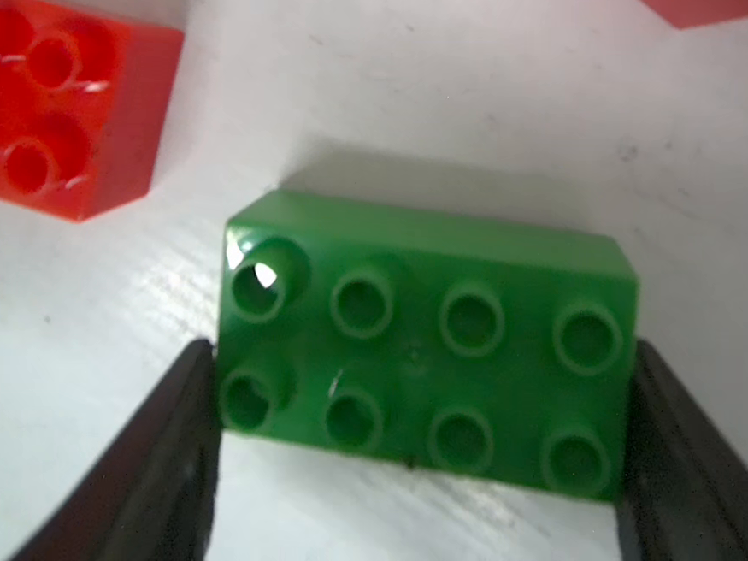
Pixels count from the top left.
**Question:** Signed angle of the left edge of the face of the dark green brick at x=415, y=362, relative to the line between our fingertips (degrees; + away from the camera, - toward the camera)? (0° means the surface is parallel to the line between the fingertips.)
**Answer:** 4

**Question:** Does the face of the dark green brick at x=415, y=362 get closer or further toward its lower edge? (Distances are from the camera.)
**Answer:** further

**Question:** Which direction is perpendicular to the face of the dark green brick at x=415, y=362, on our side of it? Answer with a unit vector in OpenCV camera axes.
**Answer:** [-0.15, 0.33, -0.93]

